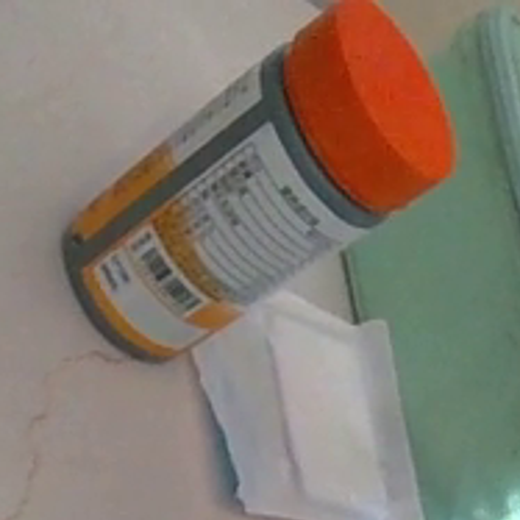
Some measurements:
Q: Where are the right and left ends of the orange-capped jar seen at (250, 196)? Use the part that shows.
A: (427, 67) and (86, 316)
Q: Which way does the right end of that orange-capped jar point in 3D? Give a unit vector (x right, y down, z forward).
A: x=0.74, y=-0.48, z=-0.47
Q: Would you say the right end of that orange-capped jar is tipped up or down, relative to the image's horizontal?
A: Up
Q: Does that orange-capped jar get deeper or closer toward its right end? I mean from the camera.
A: Closer
